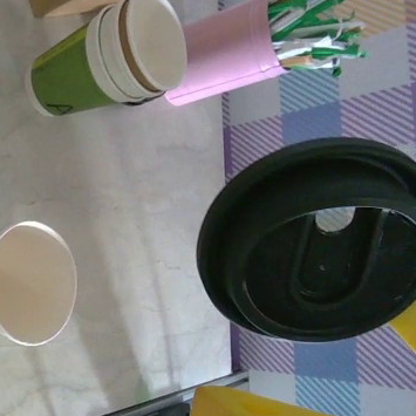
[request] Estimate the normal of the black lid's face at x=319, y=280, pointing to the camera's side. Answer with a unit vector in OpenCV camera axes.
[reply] [0.18, 0.40, -0.90]
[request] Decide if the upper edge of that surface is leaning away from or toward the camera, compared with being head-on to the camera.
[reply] toward the camera
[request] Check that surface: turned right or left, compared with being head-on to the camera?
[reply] right
